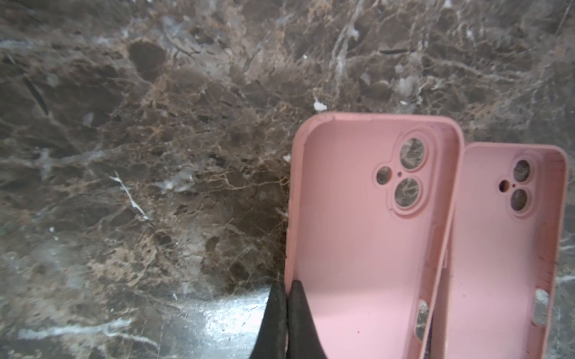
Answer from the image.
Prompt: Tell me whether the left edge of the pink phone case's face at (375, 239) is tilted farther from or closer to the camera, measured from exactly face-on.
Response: Closer.

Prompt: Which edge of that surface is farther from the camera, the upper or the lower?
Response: Lower.

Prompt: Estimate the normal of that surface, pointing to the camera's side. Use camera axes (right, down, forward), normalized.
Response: (0.16, 0.09, -0.98)

